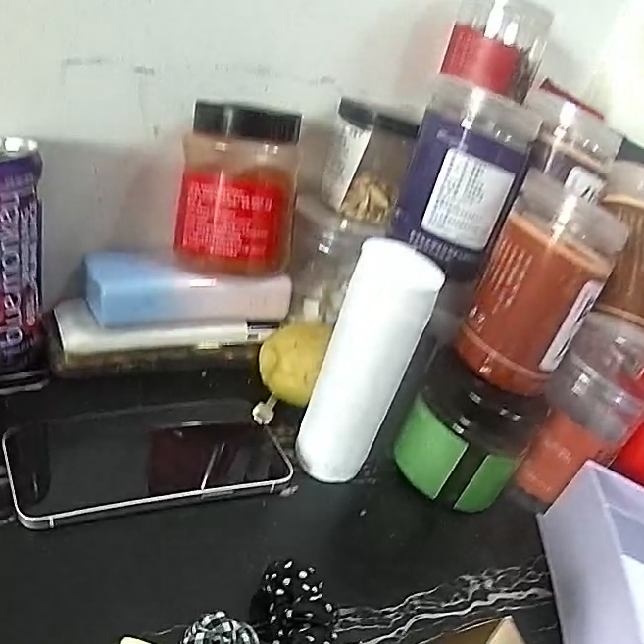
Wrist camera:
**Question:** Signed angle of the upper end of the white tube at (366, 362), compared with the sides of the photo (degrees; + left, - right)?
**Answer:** -21

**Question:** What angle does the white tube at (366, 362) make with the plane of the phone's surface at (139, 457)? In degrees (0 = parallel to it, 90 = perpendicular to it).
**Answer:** 89°

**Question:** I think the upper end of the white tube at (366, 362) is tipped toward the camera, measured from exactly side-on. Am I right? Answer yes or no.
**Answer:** Yes

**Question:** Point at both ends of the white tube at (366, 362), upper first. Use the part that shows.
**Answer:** (409, 246) and (319, 479)

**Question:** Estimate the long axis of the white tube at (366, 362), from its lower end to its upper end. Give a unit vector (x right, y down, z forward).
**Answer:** x=0.28, y=-0.85, z=-0.45

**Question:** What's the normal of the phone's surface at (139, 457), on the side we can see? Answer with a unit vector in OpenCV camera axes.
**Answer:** x=0.27, y=-0.86, z=-0.43

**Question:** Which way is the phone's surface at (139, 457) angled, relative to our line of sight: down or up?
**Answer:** Up

